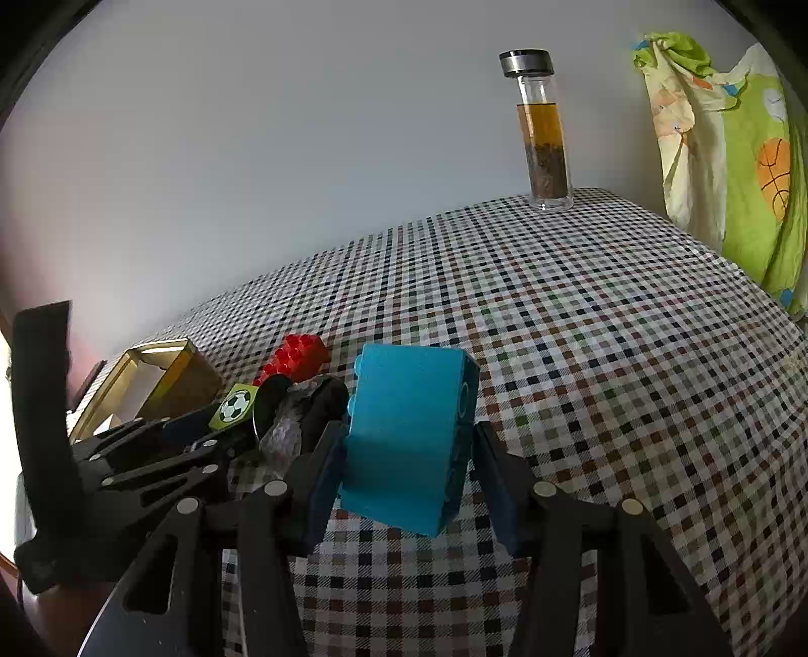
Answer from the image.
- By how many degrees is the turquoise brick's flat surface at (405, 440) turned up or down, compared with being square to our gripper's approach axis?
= Up by 27 deg
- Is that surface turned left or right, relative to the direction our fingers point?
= Left
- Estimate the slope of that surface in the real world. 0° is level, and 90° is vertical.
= 34 deg
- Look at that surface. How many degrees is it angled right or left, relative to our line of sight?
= Left by 21 deg
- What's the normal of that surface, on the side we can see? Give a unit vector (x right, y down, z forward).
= x=-0.36, y=-0.26, z=-0.90
